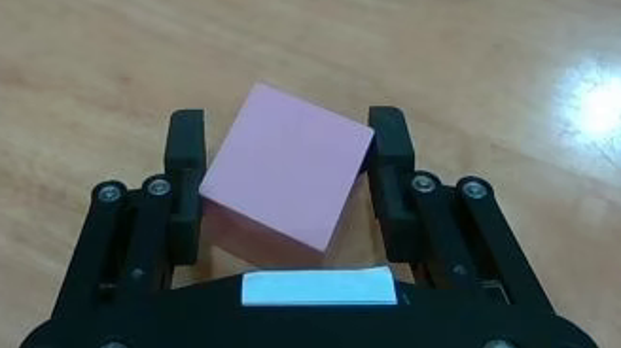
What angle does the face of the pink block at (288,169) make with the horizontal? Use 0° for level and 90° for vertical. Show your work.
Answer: Normal (right, down, forward): x=0.04, y=-0.43, z=-0.90
Up: x=0.01, y=-0.41, z=-0.91
Result: 2°
